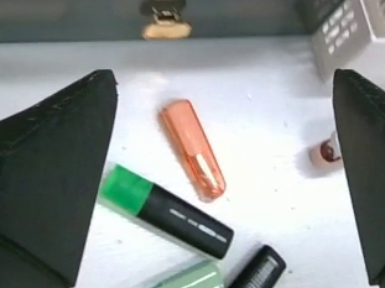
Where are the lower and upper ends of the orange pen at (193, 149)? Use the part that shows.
(216, 198) and (172, 102)
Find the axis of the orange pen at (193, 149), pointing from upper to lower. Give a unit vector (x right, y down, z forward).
[0.43, 0.89, -0.12]
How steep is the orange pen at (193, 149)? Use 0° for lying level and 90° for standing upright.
3°.
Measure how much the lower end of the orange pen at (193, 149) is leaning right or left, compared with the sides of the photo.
25° right.
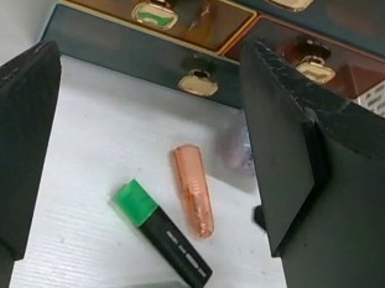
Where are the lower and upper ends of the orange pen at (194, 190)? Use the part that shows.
(205, 238) and (183, 145)
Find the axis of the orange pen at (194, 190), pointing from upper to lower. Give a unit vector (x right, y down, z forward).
[0.23, 0.94, -0.24]
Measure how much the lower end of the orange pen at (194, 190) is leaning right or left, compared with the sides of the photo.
13° right.
